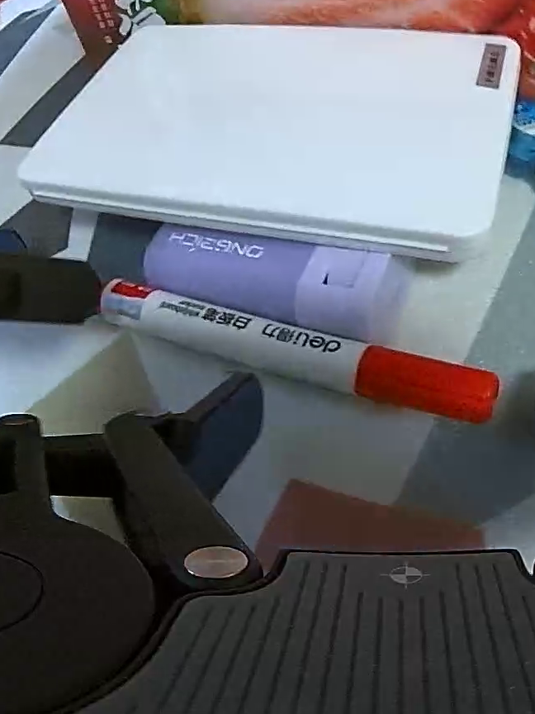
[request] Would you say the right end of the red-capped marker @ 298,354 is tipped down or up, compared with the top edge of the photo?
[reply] down
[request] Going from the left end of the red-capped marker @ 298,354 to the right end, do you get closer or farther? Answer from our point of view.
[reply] closer
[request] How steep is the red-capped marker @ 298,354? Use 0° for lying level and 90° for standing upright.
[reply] 1 deg
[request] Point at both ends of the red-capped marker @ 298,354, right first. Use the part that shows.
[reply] 498,401 and 101,296
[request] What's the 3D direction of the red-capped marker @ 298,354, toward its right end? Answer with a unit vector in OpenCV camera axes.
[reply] [0.85, 0.23, -0.47]
